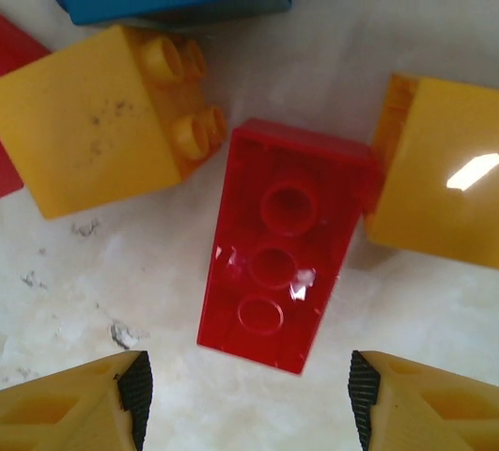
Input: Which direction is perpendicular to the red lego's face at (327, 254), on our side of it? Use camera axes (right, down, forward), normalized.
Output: x=-0.21, y=0.43, z=-0.88
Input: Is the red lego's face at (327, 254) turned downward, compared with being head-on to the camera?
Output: Yes
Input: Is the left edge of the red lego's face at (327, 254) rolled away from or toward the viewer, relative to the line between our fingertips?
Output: Away
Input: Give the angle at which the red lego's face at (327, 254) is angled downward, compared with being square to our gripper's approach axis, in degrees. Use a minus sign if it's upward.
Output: 1
